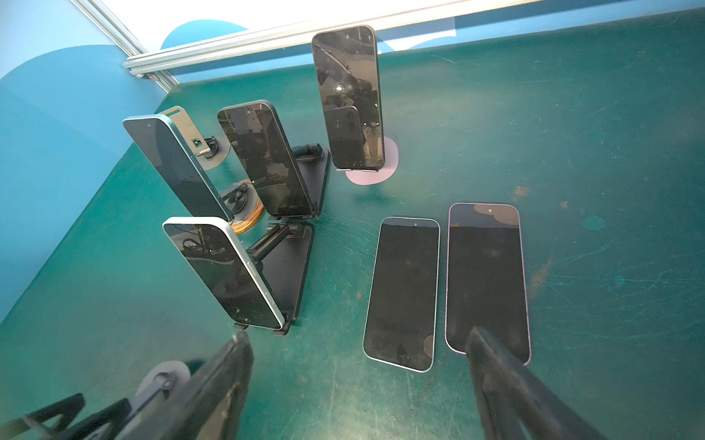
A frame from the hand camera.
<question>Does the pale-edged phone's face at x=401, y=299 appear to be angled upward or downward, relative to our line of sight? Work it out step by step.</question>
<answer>Normal (right, down, forward): (-0.30, -0.41, -0.86)
Result: up</answer>
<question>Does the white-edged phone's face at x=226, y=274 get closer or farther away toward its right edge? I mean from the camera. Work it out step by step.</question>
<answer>Normal (right, down, forward): (-0.24, 0.62, -0.75)
Result: closer</answer>
